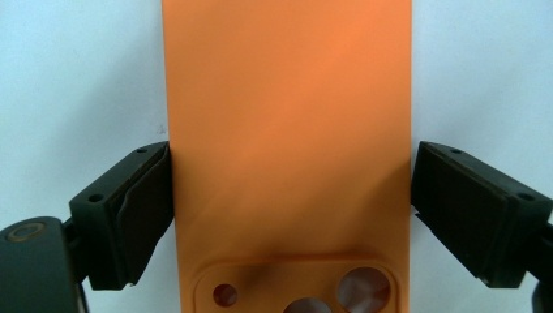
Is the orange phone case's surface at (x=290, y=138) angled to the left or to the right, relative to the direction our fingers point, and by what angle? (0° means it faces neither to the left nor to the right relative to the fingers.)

1° right

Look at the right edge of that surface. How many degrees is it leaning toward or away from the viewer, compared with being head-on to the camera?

4° away

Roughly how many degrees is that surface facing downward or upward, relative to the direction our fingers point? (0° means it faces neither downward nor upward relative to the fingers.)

14° up

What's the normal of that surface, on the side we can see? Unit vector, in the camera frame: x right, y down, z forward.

x=0.02, y=0.06, z=-1.00

